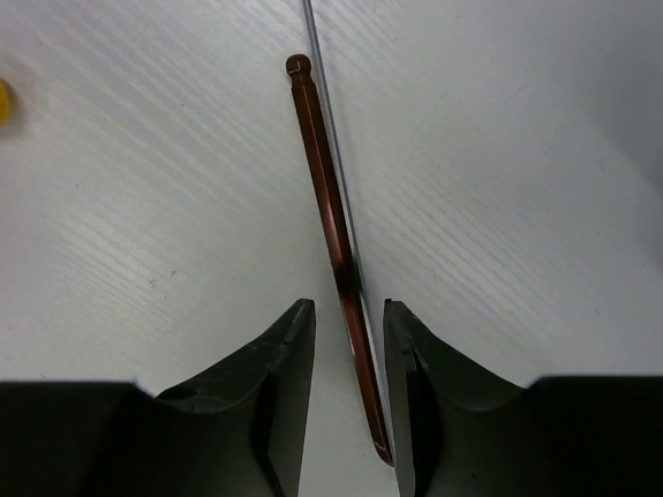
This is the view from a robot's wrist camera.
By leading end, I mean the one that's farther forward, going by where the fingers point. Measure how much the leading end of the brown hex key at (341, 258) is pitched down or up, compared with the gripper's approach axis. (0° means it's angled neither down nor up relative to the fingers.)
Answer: 56 deg up
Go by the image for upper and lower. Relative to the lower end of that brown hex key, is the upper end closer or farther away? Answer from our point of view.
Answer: closer
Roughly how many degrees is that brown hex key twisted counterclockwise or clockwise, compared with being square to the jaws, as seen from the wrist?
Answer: 13 deg counterclockwise
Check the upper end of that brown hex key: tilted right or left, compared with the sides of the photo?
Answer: left
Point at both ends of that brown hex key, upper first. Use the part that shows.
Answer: (297, 54) and (386, 466)
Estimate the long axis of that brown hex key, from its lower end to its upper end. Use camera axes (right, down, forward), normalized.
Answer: [-0.21, -0.94, -0.26]
